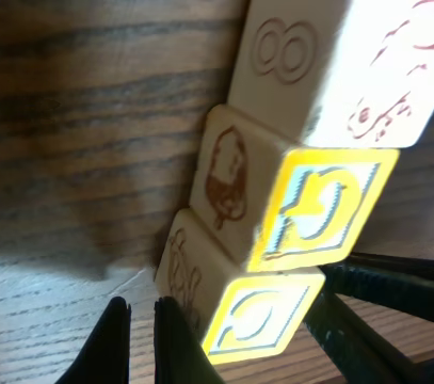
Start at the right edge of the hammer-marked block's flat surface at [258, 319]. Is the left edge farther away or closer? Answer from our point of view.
Closer
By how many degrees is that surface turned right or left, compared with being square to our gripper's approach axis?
Right by 15 degrees
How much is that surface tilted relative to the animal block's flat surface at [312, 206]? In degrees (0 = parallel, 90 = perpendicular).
1 degree
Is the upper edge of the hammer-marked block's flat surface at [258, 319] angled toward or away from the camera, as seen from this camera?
Toward
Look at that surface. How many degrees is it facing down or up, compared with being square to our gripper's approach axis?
Down by 4 degrees
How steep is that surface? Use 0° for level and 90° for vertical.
2 degrees
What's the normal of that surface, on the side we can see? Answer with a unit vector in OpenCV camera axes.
(0.43, 0.48, -0.76)
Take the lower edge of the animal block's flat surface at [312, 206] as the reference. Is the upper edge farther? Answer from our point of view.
No
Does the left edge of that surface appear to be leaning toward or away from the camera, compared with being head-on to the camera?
Toward
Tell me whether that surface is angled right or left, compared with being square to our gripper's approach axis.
Right
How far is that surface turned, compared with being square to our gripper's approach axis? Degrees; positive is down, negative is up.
3
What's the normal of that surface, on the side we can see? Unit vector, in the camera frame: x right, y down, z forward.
(0.45, 0.46, -0.77)
